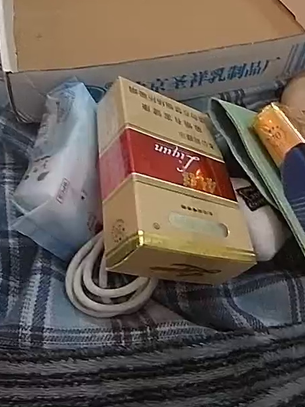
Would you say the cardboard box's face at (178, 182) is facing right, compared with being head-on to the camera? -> yes
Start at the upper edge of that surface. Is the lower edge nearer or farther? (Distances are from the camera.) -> nearer
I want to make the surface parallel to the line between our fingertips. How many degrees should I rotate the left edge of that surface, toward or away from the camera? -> turn it 30° away from the camera
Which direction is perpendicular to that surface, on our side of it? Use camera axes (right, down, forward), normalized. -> x=0.55, y=-0.52, z=-0.65
